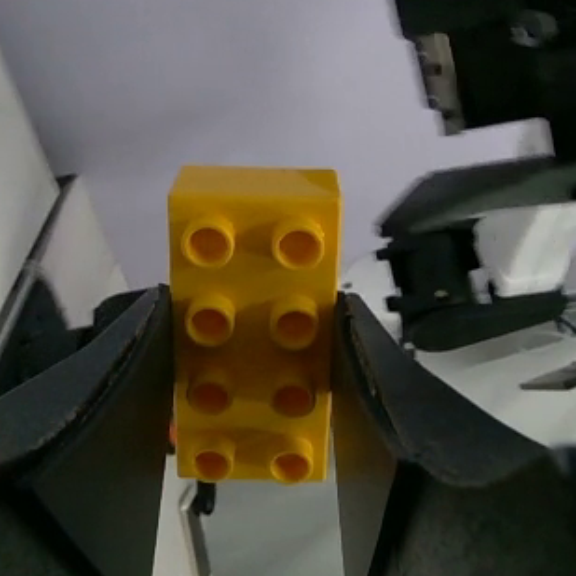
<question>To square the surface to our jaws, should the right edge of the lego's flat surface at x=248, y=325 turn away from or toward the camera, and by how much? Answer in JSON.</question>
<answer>{"turn": "none", "degrees": 0}</answer>
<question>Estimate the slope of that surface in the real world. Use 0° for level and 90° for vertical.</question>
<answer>90°</answer>
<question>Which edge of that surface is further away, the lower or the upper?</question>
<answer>lower</answer>
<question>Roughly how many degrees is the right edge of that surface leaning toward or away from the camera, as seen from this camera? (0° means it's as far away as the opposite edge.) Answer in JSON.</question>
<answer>{"direction": "toward", "degrees": 3}</answer>
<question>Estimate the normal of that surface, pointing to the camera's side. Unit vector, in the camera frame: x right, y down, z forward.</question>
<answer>[0.00, 0.43, -0.90]</answer>
